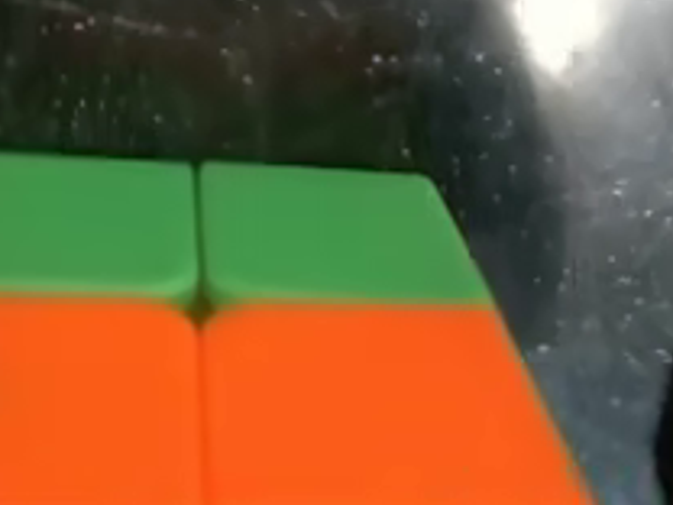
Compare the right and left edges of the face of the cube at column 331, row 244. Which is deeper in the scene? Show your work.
Normal (right, down, forward): (0.12, -0.86, -0.49)
Result: right
